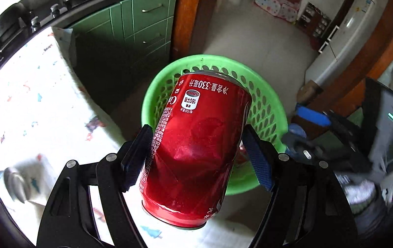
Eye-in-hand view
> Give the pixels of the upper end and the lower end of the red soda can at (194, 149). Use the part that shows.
(218, 72) and (167, 223)
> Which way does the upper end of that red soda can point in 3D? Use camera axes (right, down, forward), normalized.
(0.31, -0.93, 0.20)
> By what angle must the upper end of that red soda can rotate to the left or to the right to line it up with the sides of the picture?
turn it 19 degrees left
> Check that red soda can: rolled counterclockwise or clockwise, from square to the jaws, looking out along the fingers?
CW
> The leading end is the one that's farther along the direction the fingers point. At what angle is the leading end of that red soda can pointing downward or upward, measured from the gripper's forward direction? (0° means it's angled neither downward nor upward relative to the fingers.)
49 degrees up
